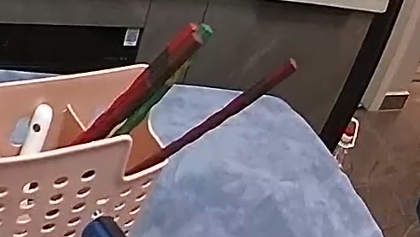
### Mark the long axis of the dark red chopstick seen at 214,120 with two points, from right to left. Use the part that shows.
295,62 and 129,175

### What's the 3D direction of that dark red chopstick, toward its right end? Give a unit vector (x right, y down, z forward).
[0.79, -0.49, -0.36]

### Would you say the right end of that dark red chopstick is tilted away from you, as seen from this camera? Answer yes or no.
no

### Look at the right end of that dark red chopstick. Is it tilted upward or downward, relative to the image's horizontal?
up

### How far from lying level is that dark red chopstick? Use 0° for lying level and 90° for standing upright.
57°

